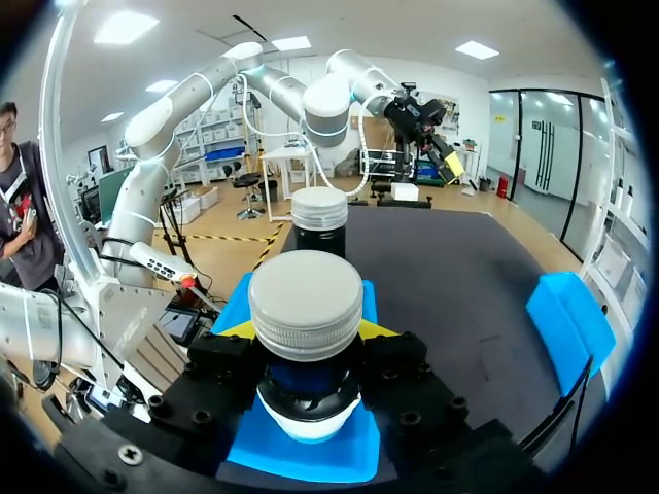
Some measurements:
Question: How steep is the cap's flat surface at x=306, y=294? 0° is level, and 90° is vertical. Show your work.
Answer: Normal (right, down, forward): (0.05, -0.78, -0.62)
Up: (0.00, -0.84, -0.54)
Result: 7 degrees

